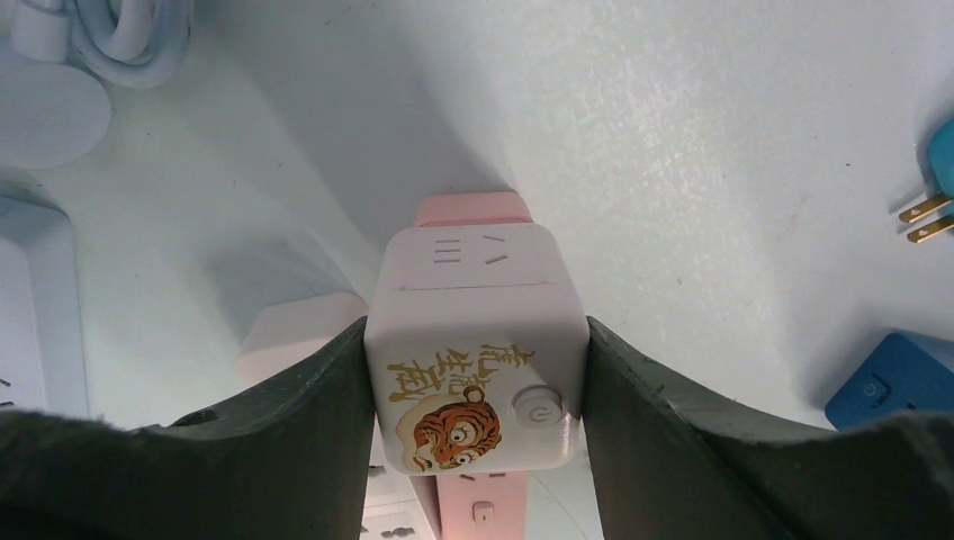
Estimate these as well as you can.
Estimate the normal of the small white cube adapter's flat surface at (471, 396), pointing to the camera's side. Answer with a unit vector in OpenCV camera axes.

x=0.03, y=0.44, z=-0.90

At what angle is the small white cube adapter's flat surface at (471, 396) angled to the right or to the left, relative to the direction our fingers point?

2 degrees to the right.

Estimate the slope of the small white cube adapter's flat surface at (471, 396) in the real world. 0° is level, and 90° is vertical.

4 degrees.

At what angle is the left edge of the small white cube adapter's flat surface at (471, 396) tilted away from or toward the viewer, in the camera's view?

2 degrees toward the viewer.

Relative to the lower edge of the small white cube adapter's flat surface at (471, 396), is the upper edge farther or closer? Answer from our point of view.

Closer.

